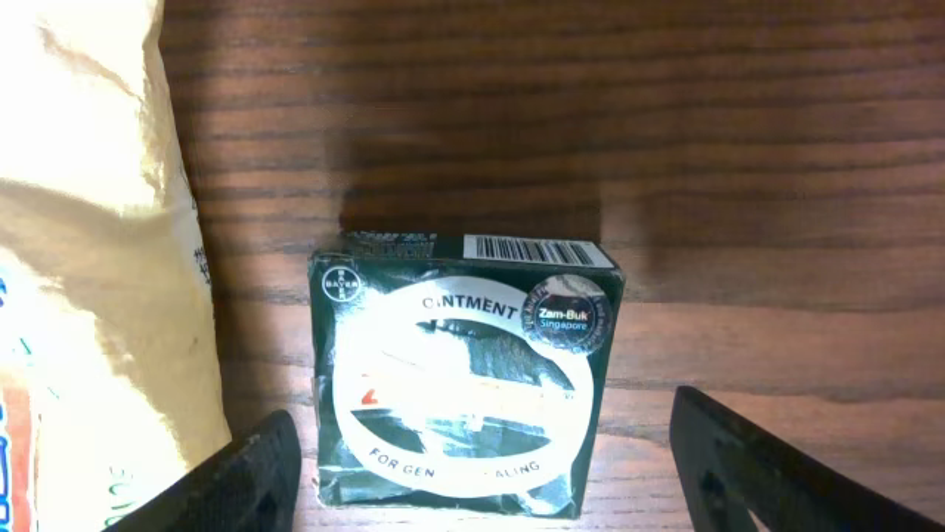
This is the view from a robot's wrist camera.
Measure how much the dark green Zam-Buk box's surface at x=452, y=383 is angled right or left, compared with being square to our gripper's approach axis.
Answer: left by 3°
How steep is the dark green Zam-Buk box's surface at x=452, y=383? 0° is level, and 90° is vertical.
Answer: 4°
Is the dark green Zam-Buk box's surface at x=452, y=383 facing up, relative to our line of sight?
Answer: no
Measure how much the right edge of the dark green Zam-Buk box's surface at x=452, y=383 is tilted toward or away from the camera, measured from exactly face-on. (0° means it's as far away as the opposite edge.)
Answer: toward the camera by 5°
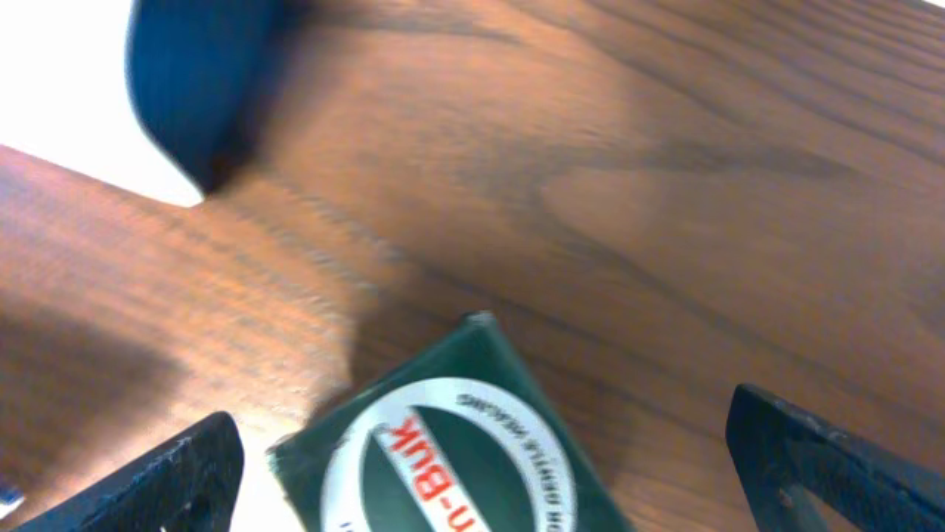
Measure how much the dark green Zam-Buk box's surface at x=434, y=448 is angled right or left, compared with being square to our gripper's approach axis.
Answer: right by 1°
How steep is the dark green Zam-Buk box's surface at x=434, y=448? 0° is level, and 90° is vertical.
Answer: 4°
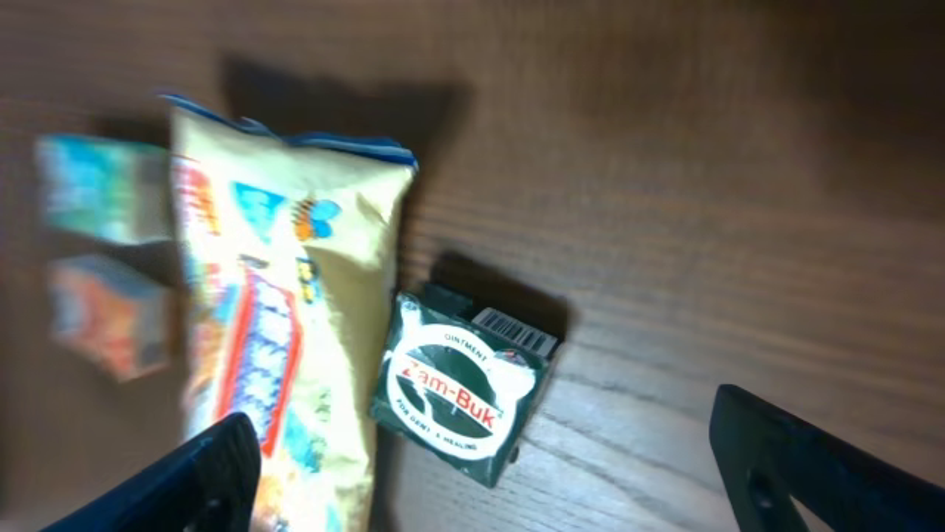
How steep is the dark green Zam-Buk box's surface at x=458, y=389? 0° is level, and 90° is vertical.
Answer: 1°
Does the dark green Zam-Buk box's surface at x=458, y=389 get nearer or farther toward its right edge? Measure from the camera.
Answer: nearer
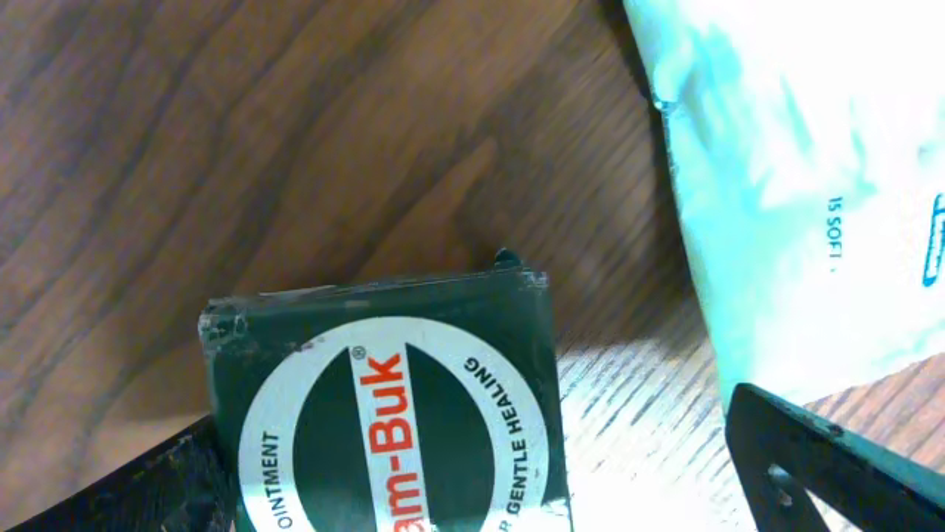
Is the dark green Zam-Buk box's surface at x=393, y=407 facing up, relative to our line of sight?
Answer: no
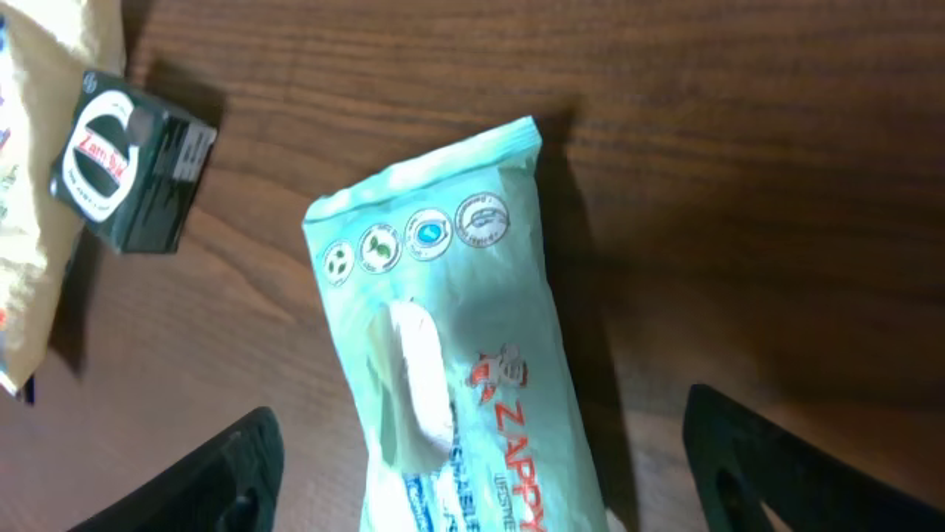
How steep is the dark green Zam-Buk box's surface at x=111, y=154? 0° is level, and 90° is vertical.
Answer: 2°
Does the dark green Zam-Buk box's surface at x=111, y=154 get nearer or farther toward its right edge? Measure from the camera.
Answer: nearer
